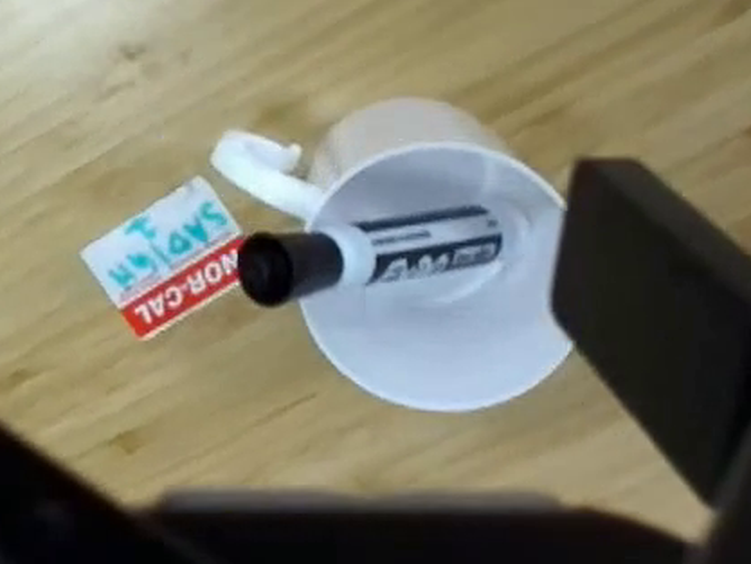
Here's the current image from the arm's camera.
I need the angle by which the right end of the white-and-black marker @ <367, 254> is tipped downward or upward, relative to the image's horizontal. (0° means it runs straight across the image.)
9 deg up
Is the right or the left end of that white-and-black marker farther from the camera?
right
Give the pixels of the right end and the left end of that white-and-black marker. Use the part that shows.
<503, 233> and <238, 274>
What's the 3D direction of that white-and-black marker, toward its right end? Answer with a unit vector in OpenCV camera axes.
[0.66, -0.13, 0.74]
